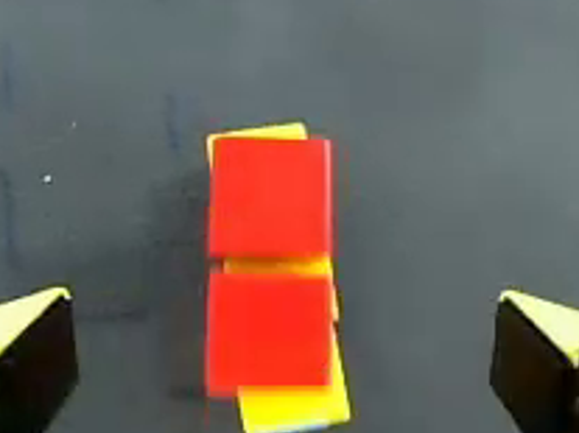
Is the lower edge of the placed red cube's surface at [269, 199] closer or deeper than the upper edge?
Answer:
closer
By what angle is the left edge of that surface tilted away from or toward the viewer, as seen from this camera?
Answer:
0 deg
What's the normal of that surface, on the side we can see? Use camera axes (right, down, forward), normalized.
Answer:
[0.04, -0.17, -0.98]
